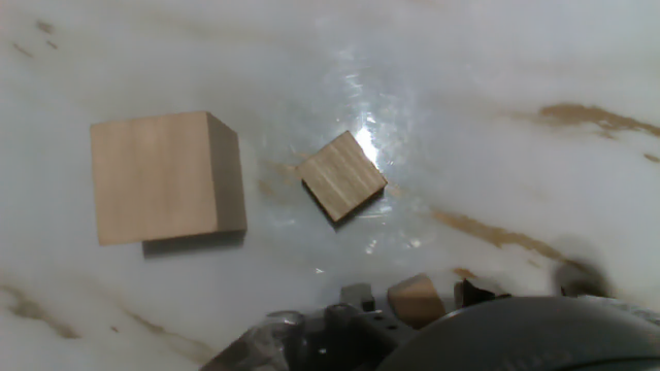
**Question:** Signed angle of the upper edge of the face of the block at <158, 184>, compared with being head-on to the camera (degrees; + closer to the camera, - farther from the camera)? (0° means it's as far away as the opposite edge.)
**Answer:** -5

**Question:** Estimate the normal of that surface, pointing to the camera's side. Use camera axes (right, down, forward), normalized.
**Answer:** [-0.06, -0.08, -1.00]

